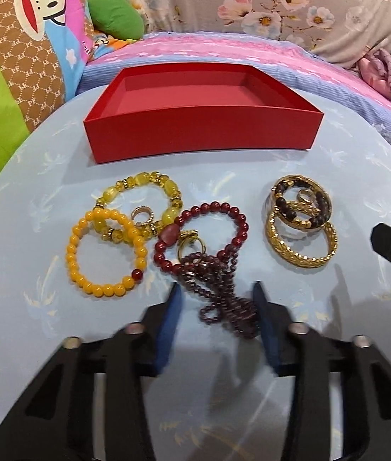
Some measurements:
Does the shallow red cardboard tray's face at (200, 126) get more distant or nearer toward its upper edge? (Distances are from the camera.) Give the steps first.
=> Normal (right, down, forward): [0.16, 0.82, -0.55]
Result: Nearer.
